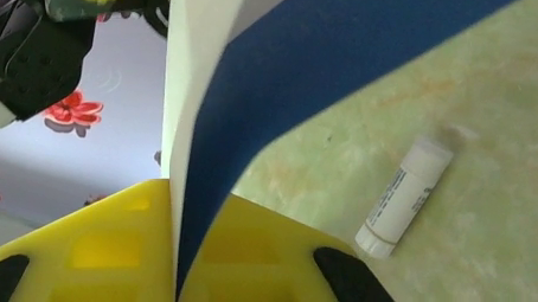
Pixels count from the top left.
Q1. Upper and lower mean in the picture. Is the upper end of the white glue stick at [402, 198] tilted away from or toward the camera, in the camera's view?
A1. toward

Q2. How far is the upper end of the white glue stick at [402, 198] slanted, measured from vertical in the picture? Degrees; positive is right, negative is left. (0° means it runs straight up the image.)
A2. 33

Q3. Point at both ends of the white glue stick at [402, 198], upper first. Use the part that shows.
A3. [438, 143] and [366, 253]

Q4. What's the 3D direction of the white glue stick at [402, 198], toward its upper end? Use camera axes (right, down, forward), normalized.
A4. (0.48, -0.81, -0.33)

